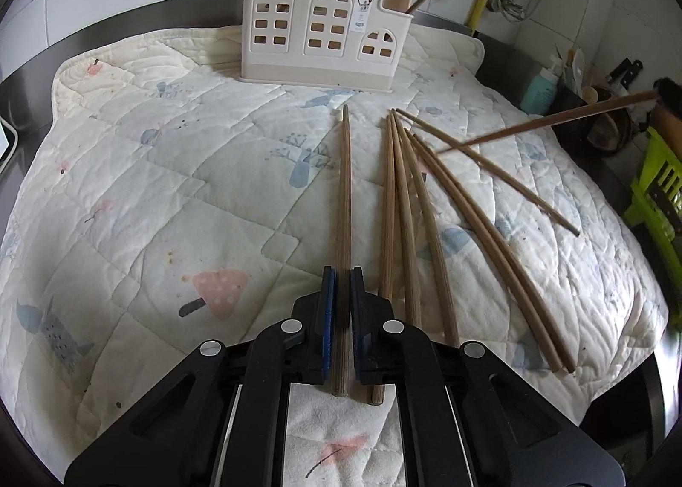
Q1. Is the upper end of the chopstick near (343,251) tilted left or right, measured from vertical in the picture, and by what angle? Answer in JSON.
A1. {"direction": "right", "degrees": 1}

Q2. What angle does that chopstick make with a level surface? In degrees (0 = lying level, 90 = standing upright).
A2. 1 deg

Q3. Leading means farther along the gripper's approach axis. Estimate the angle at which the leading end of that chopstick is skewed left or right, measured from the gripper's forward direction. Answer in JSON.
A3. {"direction": "right", "degrees": 1}

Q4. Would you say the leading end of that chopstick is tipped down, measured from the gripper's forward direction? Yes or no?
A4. No

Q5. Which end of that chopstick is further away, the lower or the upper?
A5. The upper end

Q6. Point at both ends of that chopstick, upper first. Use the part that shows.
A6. (346,104) and (341,396)

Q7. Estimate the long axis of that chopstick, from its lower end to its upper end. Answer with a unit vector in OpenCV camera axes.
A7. (0.02, -0.82, 0.58)

